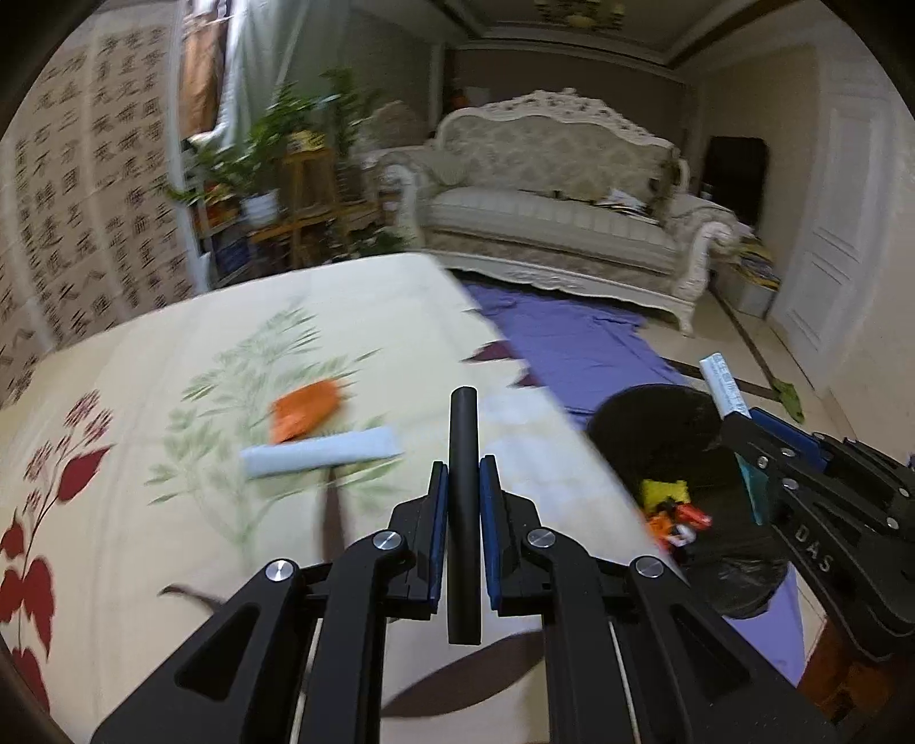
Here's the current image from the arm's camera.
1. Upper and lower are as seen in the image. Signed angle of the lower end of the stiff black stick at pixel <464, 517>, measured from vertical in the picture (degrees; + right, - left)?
-1
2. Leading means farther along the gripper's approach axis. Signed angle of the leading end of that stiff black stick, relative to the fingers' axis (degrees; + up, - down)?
36
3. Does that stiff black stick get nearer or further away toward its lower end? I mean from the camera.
nearer
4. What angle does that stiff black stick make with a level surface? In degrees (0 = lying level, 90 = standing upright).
10 degrees
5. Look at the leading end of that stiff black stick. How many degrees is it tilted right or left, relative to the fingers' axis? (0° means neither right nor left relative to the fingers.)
1 degree right
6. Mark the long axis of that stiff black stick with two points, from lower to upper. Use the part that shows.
<463, 645> and <466, 387>
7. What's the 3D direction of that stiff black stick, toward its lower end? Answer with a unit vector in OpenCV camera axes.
x=-0.02, y=0.76, z=-0.65
